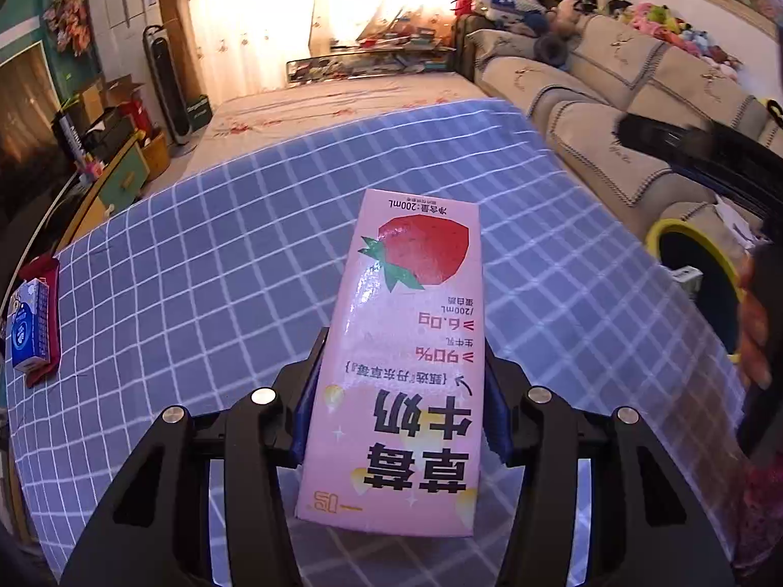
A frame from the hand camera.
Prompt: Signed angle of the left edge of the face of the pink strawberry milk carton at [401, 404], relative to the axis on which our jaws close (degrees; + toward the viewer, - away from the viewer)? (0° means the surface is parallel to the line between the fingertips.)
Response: 1

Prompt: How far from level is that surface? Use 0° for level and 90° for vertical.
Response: 2°.

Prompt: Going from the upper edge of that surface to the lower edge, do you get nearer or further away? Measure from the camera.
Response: Nearer.

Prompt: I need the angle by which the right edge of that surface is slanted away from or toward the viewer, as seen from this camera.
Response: 3° away.

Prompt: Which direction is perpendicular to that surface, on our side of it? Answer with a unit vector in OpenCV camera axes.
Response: (0.02, -0.50, -0.86)

